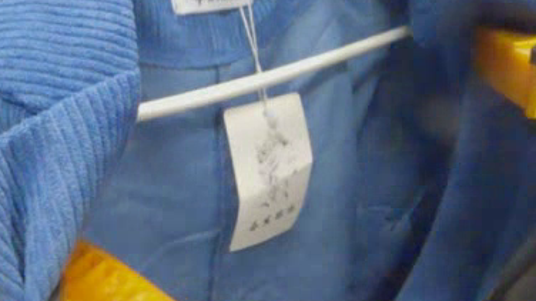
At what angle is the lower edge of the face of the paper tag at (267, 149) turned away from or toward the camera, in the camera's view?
Toward by 4°

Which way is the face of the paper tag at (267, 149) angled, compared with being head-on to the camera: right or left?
Right

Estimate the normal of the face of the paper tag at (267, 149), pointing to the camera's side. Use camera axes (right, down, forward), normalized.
(0.56, -0.06, -0.83)

